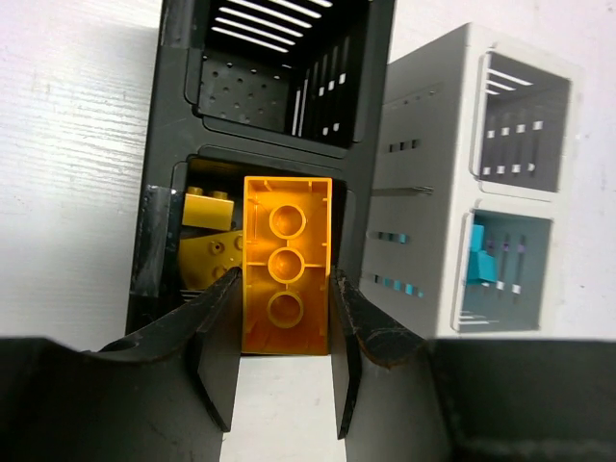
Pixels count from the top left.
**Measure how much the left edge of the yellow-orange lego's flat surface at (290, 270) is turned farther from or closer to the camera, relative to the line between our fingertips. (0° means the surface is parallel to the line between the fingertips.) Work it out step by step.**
Normal (right, down, forward): x=0.00, y=-0.13, z=-0.99
Line between the fingertips: x=1.00, y=0.00, z=0.01
Result: 0 deg

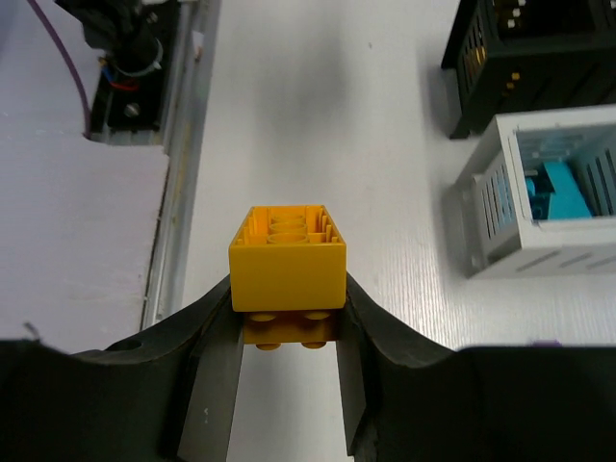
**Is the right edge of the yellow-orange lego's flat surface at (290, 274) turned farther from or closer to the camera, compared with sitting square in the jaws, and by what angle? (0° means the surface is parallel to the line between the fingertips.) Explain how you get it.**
Normal (right, down, forward): x=0.03, y=0.18, z=-0.98
Line between the fingertips: x=1.00, y=0.01, z=0.00
Result: 2 deg farther

